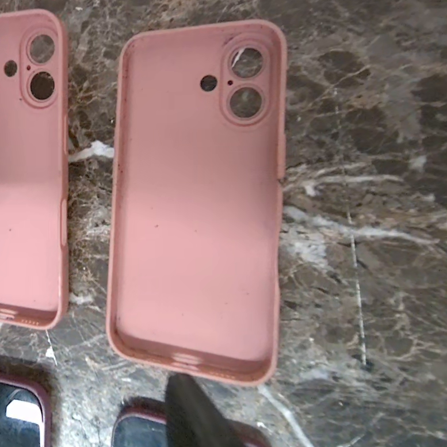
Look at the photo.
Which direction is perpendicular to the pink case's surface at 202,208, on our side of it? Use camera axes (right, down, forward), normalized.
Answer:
x=0.02, y=0.04, z=-1.00
